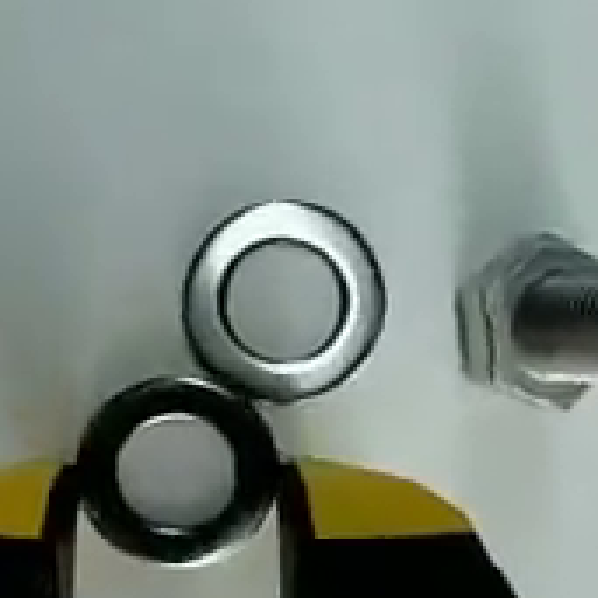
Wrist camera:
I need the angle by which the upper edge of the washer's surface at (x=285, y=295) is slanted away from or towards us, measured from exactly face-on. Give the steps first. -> Normal (right, down, forward): (0.17, -0.01, -0.98)
Result: 1° away
